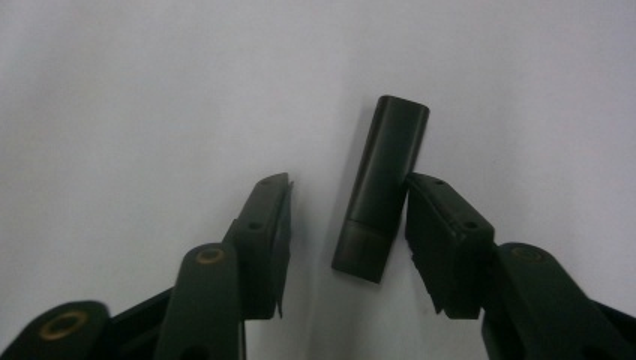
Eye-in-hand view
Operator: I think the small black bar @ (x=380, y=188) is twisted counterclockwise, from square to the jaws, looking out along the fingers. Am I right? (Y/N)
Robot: N
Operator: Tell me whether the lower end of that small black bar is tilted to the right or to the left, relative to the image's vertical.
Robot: left
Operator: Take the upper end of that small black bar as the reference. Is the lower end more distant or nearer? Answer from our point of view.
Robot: nearer
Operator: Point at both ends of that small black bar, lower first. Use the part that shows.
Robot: (x=354, y=276) and (x=406, y=99)
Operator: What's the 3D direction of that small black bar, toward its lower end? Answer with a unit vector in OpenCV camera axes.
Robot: (-0.32, 0.93, -0.19)
